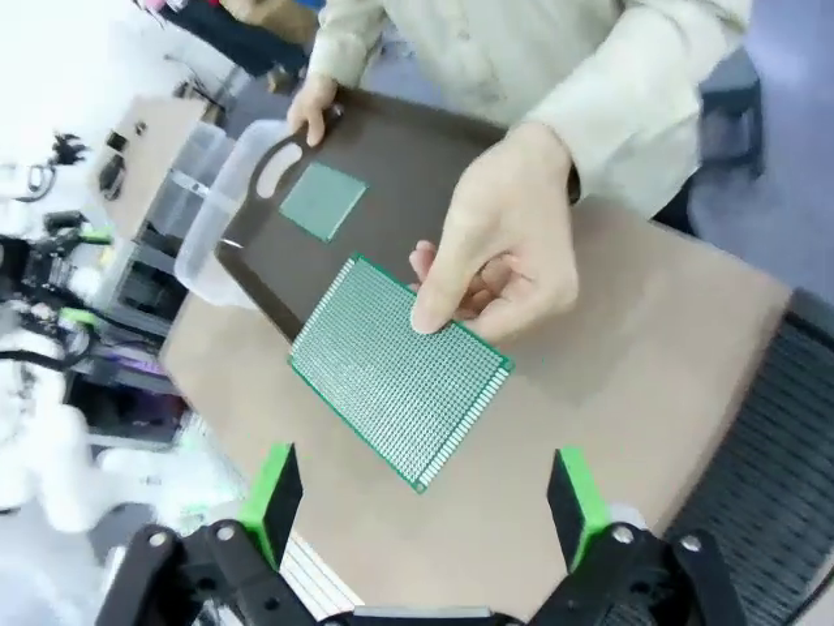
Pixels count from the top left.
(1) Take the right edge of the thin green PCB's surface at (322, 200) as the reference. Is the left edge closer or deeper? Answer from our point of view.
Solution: deeper
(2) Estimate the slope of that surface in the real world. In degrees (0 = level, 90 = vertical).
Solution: 2 degrees
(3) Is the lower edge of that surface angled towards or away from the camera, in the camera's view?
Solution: towards
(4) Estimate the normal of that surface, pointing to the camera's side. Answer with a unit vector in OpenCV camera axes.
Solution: x=-0.44, y=-0.29, z=-0.85
